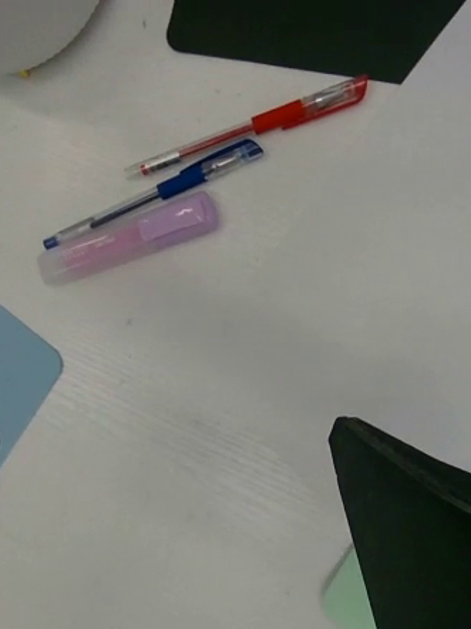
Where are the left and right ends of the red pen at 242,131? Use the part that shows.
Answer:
126,173 and 369,86
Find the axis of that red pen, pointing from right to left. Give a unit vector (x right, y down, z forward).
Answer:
x=-0.95, y=0.25, z=0.17
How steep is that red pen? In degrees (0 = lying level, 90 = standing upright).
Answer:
0°
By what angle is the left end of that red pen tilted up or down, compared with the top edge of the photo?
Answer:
Down by 20°
